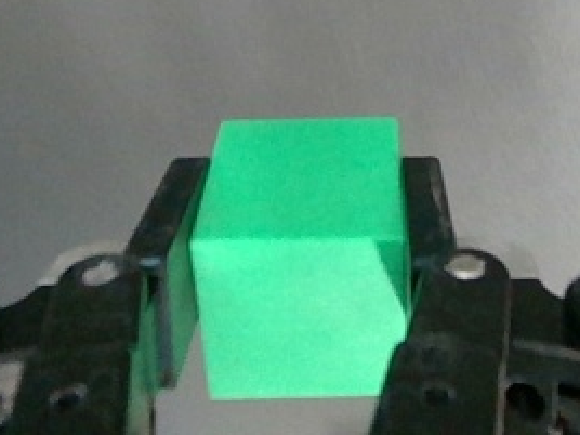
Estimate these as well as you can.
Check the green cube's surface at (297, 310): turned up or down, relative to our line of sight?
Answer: Down.
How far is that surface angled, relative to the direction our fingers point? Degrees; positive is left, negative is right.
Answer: 0
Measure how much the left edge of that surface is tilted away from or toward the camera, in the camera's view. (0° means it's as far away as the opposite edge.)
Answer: 4 degrees away from the camera.
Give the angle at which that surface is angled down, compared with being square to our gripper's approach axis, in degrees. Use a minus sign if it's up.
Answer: 11
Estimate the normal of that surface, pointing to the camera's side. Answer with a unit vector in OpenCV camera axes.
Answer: x=-0.07, y=0.58, z=-0.81
